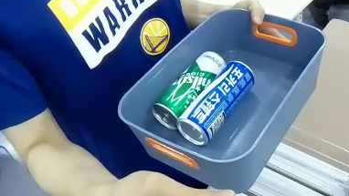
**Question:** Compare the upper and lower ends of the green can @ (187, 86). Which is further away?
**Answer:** upper

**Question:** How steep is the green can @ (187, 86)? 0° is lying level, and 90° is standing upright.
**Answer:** 3°

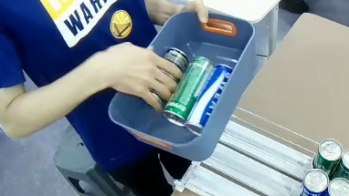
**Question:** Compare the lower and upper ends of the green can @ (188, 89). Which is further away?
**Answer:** upper

